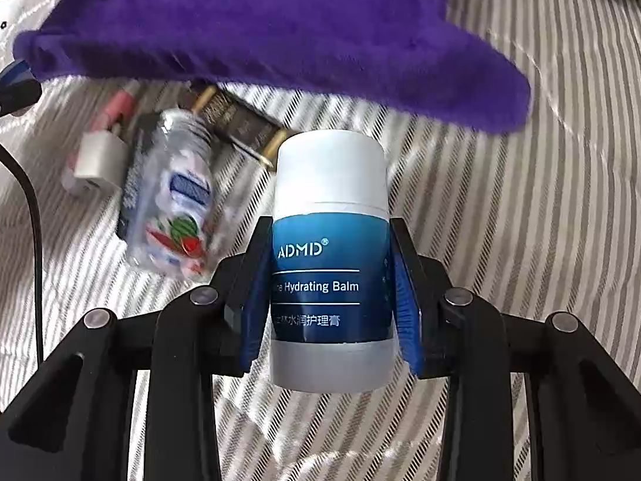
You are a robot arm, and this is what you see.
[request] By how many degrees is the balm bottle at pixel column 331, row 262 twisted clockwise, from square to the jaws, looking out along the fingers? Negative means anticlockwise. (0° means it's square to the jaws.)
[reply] 0
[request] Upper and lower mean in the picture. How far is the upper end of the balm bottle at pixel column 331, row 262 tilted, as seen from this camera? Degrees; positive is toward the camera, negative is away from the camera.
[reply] -7
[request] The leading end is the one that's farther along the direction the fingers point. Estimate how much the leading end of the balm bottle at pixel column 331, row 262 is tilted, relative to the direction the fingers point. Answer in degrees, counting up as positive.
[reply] 49
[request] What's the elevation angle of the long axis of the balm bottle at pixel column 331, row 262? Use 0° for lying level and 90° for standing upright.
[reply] 1°
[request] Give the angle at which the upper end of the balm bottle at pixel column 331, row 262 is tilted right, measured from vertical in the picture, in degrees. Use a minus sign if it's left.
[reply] 0
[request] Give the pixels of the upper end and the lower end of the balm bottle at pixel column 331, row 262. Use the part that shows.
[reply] column 332, row 130 and column 331, row 392
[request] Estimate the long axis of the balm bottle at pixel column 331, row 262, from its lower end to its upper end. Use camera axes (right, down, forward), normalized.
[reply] (0.01, -0.99, 0.16)
